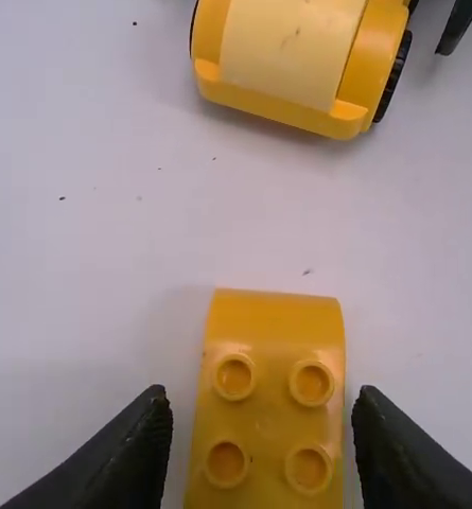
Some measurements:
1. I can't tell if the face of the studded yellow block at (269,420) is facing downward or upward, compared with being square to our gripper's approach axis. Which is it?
Up.
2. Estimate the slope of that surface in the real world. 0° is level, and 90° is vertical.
7 deg.
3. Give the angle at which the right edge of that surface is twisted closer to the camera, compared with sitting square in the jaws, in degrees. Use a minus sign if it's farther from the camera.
1
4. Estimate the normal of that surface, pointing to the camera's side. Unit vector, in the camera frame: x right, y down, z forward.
[-0.08, -0.23, -0.97]
